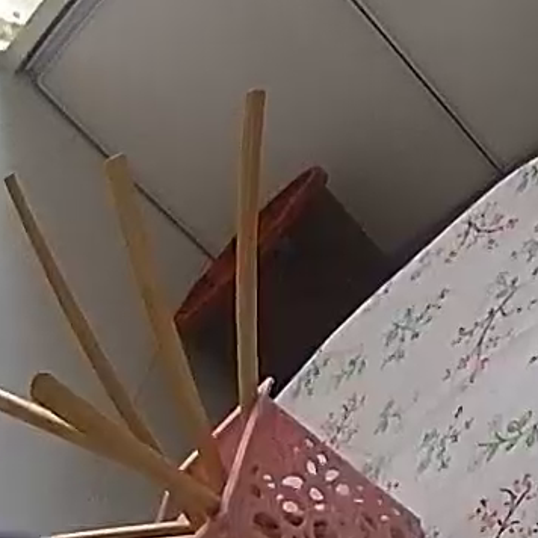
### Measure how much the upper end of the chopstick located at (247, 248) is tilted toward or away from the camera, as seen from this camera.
away from the camera by 3°

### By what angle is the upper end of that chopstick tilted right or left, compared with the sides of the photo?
right by 1°

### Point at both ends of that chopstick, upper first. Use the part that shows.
(257, 89) and (249, 408)

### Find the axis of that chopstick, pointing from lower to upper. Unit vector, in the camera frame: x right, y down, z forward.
(-0.04, -1.00, 0.02)

